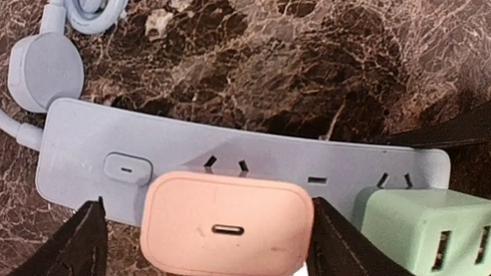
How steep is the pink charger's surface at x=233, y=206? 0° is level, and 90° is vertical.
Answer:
3°.
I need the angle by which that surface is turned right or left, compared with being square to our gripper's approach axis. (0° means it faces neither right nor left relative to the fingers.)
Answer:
2° right.
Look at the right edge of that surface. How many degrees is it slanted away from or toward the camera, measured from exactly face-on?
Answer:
6° away from the camera.
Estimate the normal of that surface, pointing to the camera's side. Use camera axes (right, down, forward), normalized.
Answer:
[0.14, -0.01, -0.99]
